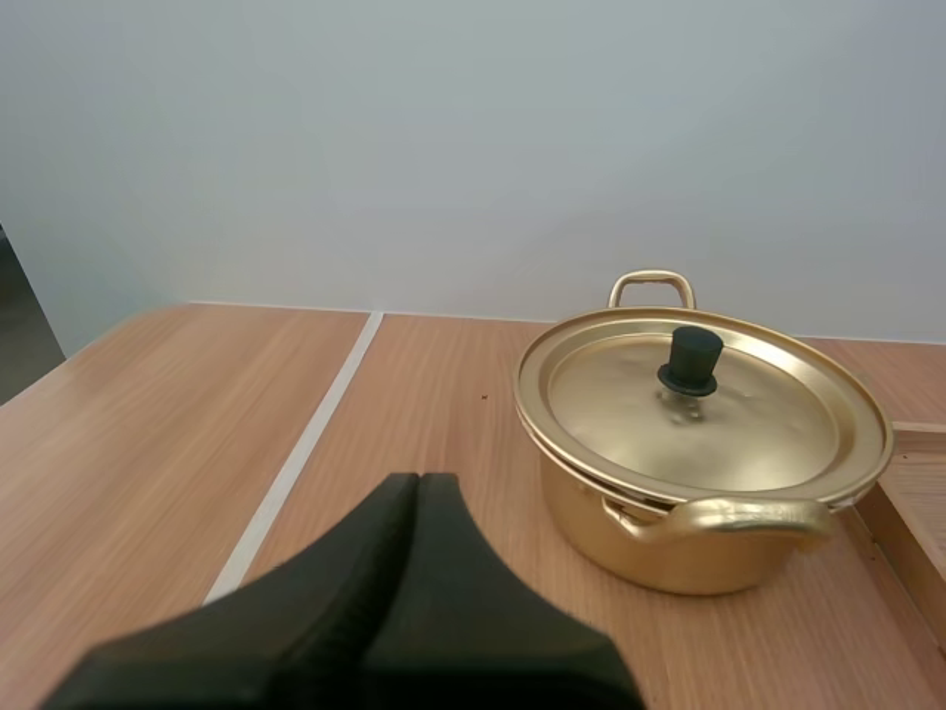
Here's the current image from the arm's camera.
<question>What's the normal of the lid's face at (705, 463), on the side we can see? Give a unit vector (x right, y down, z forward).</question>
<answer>[-0.02, -0.88, -0.47]</answer>
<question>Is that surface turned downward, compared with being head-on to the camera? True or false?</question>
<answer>false</answer>
